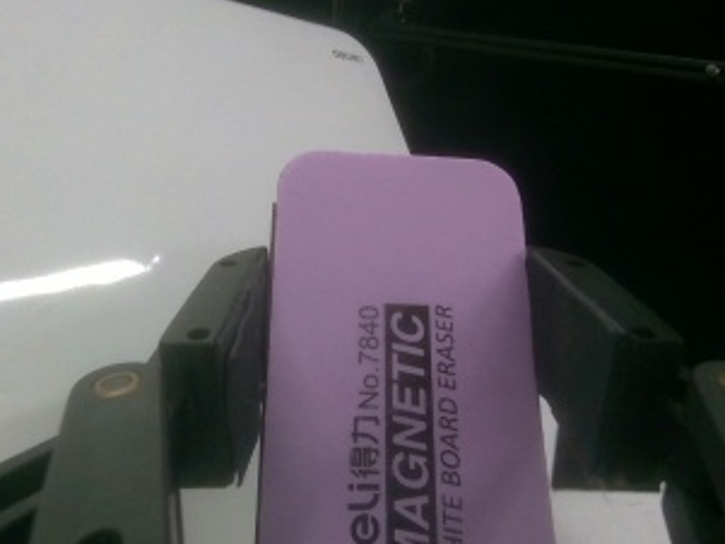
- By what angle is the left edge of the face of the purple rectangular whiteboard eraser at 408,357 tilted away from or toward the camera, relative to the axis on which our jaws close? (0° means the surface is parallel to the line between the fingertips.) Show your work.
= Normal (right, down, forward): [0.08, -0.31, -0.95]
Line between the fingertips: [1.00, 0.00, 0.03]
Result: 3 degrees toward the camera
